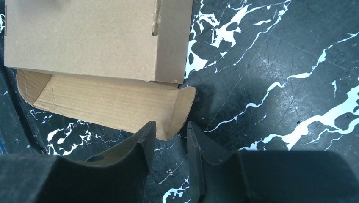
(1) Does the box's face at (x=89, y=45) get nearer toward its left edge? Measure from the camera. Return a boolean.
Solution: false
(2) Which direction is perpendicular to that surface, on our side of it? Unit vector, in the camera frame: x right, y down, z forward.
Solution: [-0.38, 0.06, -0.92]
